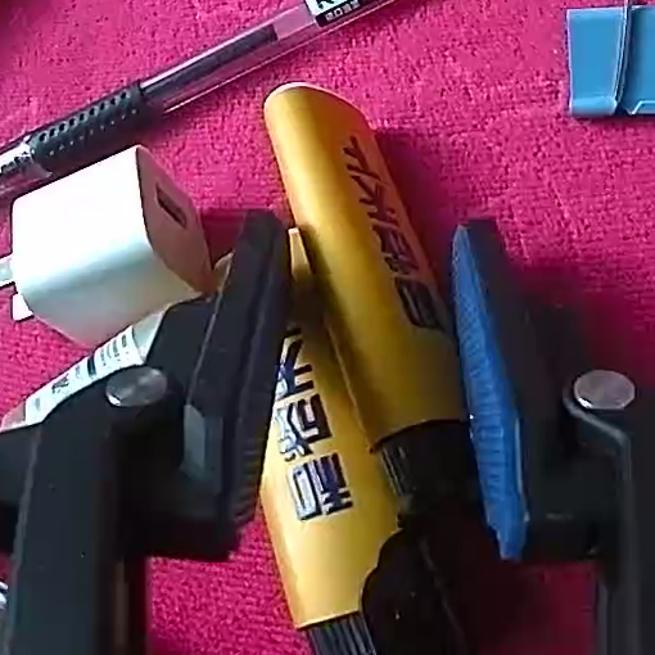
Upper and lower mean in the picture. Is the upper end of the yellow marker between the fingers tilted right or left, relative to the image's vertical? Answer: left
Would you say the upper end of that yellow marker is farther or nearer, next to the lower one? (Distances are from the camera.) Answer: farther
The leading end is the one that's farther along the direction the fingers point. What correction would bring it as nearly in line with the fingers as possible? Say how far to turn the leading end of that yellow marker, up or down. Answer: turn it down by 31°
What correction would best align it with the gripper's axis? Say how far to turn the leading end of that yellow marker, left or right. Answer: turn it right by 18°
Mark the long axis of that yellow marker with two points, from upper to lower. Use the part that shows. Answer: (308, 78) and (443, 509)
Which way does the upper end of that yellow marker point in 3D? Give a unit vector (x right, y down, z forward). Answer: (-0.24, -0.89, 0.38)
